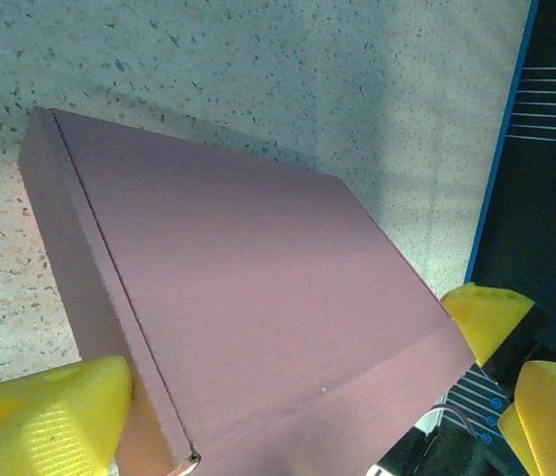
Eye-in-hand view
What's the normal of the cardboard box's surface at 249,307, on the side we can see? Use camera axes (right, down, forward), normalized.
x=0.52, y=-0.67, z=-0.53

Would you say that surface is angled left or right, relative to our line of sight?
Right

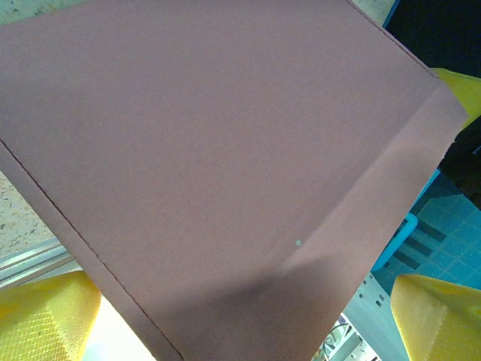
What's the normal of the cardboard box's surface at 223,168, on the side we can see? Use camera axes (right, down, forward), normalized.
x=0.26, y=-0.37, z=-0.89

